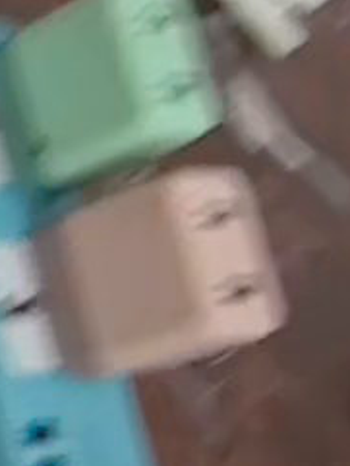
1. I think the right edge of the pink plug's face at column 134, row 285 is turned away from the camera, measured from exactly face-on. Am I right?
No
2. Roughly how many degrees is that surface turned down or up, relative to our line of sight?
2 deg down
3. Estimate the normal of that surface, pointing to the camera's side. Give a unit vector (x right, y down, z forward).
[-0.57, 0.00, -0.82]
